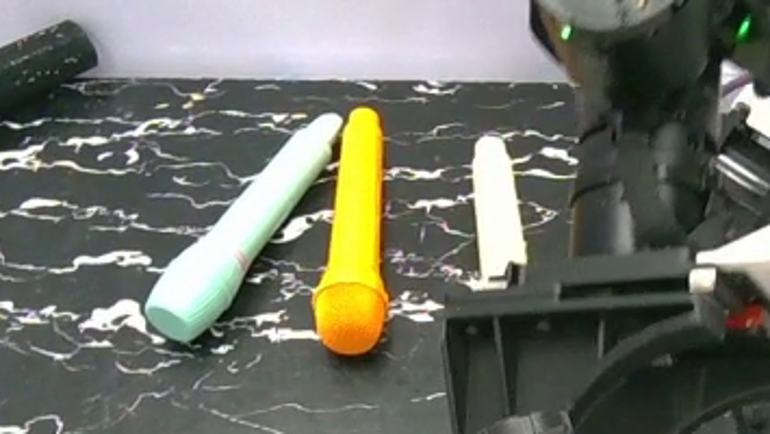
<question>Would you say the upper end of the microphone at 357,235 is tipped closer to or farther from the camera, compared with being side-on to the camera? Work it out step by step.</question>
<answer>Ends: upper 365,108; lower 349,355
Axis, lower to upper (right, down, forward): [0.04, -0.63, 0.78]
Result: Farther from the camera.</answer>
